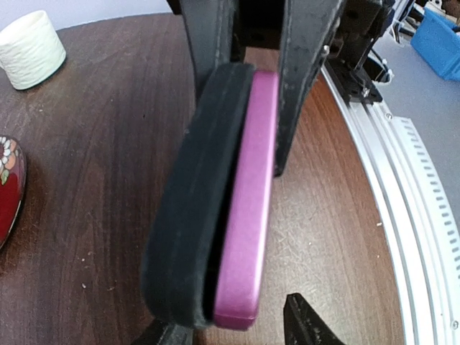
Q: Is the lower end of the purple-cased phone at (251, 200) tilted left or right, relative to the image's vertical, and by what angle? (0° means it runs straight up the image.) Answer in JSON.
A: {"direction": "left", "degrees": 7}
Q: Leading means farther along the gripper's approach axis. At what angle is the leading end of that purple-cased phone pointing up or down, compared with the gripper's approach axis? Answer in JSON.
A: {"direction": "up", "degrees": 39}
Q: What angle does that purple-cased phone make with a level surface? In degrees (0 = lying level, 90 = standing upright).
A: 3 degrees
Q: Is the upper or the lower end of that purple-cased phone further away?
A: upper
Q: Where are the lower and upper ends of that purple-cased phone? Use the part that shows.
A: (233, 329) and (265, 71)
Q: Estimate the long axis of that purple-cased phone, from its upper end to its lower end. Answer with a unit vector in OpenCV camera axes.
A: [-0.15, 0.88, -0.46]
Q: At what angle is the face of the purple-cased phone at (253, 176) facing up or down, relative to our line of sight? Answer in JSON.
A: {"direction": "up", "degrees": 27}
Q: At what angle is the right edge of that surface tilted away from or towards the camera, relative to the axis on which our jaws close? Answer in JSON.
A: {"direction": "away", "degrees": 3}
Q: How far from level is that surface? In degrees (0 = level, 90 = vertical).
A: 4 degrees
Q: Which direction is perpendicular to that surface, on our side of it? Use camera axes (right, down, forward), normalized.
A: [0.02, -0.47, -0.88]
